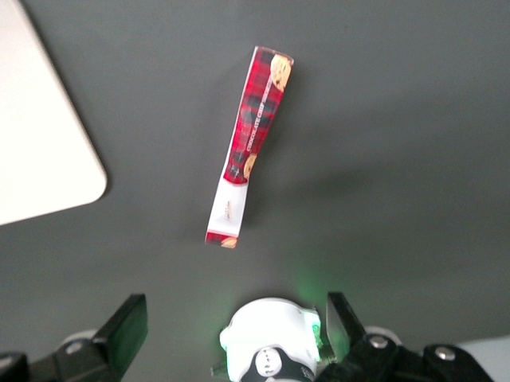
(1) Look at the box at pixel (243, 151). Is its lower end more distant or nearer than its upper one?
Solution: More distant
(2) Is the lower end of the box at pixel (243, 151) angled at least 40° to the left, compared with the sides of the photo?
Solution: No
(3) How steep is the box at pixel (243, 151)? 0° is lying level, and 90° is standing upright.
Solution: 4°
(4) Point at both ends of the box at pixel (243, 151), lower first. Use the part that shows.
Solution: (215, 244) and (274, 50)
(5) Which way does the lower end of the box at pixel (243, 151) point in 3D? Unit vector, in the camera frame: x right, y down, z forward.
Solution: x=-0.29, y=0.84, z=0.46
